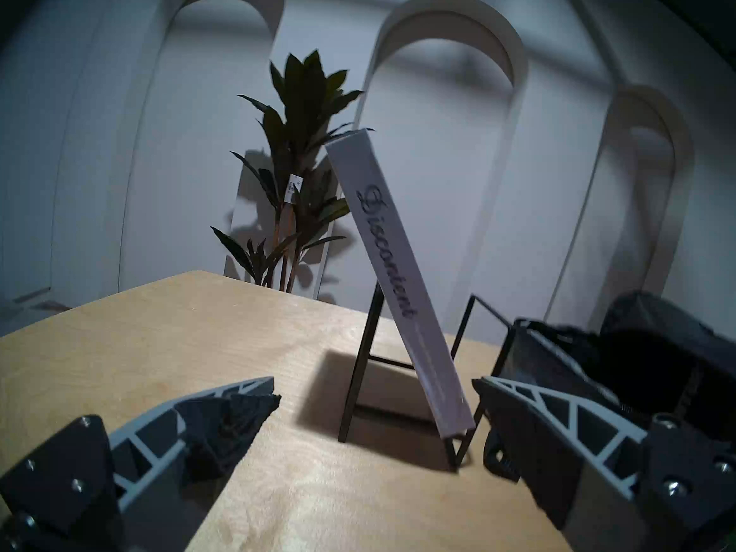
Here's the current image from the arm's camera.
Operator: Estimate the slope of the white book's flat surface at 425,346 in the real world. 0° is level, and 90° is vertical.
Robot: 87 degrees
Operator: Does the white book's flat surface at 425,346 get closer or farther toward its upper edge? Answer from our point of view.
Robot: closer
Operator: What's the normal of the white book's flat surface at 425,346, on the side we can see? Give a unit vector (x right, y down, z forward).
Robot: x=-0.06, y=0.13, z=-0.99
